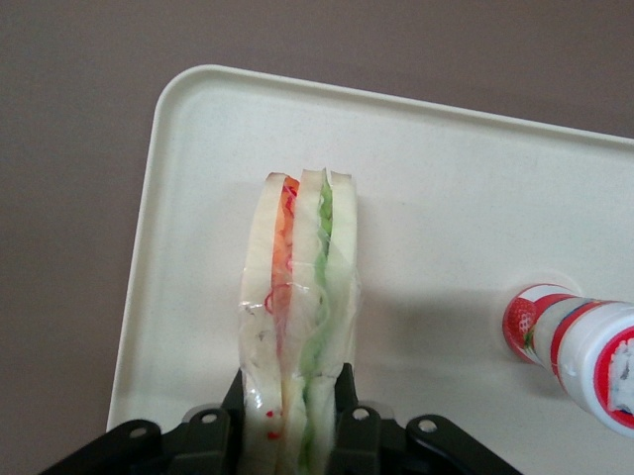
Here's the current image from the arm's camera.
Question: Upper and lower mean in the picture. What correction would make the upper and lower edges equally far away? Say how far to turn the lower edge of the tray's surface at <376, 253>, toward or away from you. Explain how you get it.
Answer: Normal (right, down, forward): [-0.03, 0.04, -1.00]
Result: turn it 5 degrees toward me

